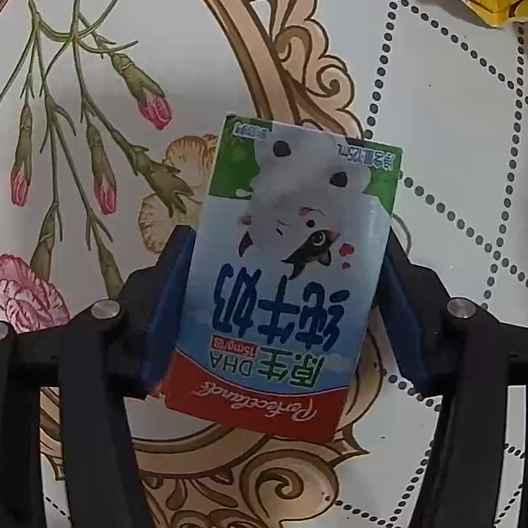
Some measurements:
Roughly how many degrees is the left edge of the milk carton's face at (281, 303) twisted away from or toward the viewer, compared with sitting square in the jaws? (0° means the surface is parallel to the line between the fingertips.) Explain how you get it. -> Normal (right, down, forward): (0.03, 0.15, -0.99)
Line between the fingertips: (1.00, 0.01, -0.03)
Result: 3 degrees toward
